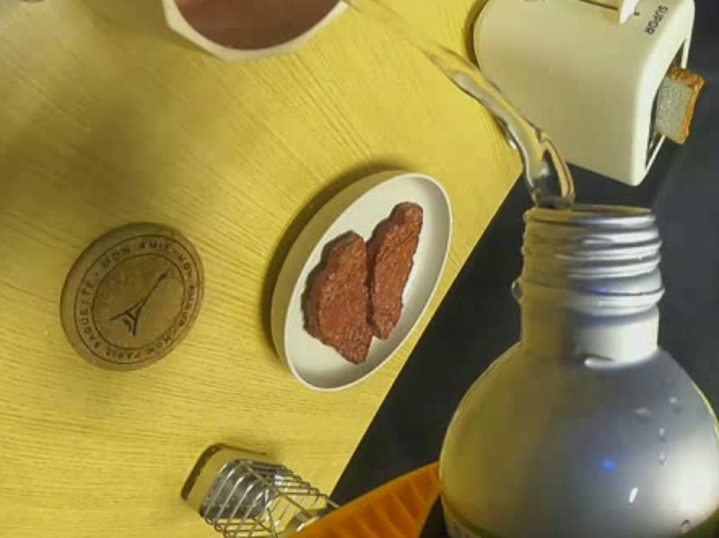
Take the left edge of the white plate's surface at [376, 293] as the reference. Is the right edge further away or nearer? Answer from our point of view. further away
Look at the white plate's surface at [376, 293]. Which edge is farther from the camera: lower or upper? the lower edge
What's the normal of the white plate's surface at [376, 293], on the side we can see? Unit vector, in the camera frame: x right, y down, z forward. (0.76, 0.35, -0.54)
